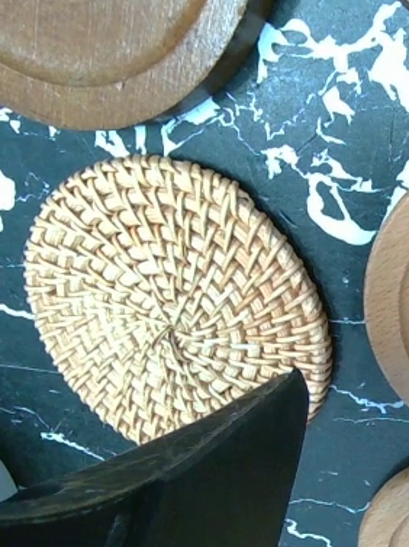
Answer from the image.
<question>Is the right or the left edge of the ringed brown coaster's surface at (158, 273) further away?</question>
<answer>left</answer>
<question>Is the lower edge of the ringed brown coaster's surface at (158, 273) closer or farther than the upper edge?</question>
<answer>farther</answer>
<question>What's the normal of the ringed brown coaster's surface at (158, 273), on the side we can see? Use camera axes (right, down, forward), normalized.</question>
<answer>[-0.53, 0.32, -0.78]</answer>
